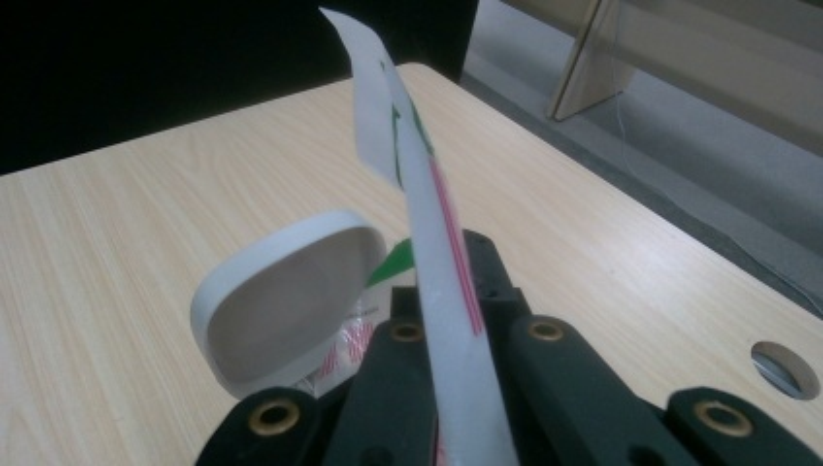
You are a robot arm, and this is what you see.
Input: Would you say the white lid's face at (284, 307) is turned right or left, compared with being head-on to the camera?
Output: right
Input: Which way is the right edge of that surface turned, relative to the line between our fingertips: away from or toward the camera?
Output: away from the camera
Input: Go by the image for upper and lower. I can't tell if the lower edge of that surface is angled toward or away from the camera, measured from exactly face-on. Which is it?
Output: away from the camera
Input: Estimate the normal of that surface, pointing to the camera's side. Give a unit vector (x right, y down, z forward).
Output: [0.68, 0.59, -0.43]
